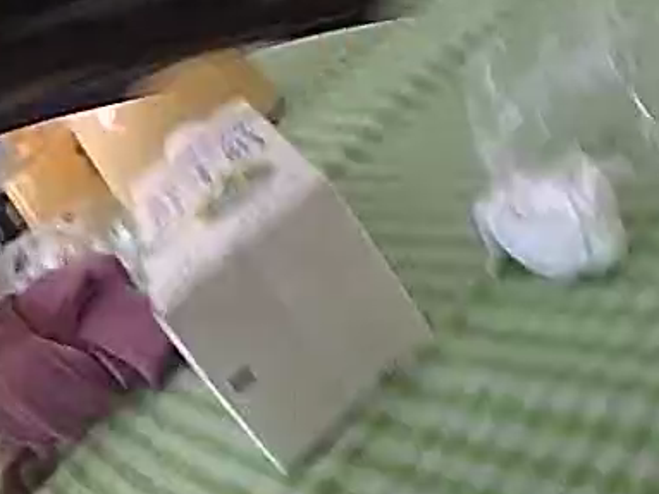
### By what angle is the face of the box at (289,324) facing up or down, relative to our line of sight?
down by 17°

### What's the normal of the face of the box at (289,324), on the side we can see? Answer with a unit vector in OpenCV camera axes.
[0.20, 0.23, -0.95]

